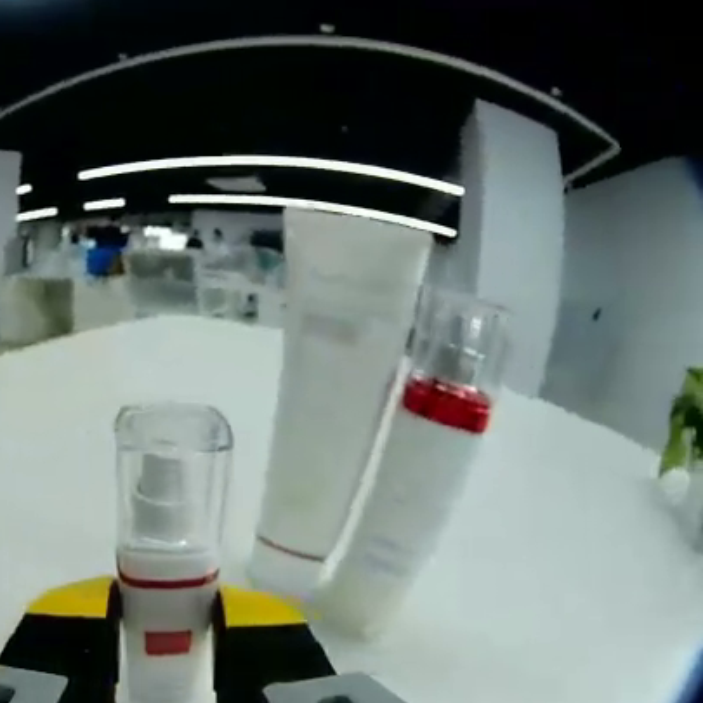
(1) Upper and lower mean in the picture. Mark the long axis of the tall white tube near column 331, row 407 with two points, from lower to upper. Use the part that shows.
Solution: column 277, row 590 and column 357, row 218
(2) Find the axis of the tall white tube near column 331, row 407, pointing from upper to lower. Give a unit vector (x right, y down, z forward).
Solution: (-0.19, 0.97, 0.15)
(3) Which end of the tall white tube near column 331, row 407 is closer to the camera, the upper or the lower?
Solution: the upper end
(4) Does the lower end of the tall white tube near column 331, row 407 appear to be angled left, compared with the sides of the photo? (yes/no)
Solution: yes
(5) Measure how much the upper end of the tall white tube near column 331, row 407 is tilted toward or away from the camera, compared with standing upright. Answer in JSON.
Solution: {"direction": "away", "degrees": 1}
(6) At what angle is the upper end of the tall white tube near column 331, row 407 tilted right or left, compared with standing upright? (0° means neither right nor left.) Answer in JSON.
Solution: {"direction": "none", "degrees": 0}
